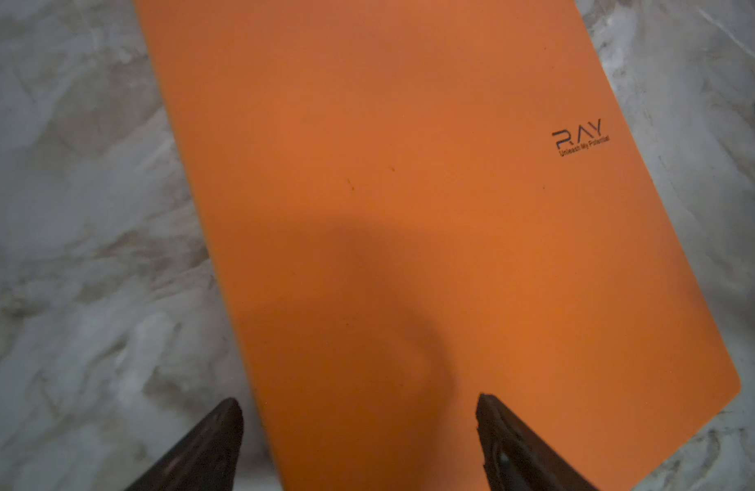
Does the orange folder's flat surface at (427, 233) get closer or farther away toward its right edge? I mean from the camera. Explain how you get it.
Normal (right, down, forward): x=0.31, y=-0.20, z=-0.93
Result: farther away

